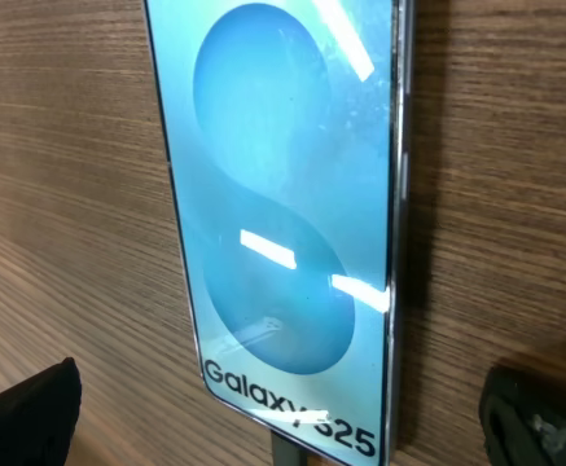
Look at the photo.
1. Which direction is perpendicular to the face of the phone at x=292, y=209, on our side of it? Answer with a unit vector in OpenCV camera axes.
[-0.58, 0.31, -0.75]
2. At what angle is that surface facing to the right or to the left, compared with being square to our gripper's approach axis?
35 deg to the left
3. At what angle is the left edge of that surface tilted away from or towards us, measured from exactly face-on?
36 deg away from us
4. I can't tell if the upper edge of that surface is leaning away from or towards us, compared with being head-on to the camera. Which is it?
towards us
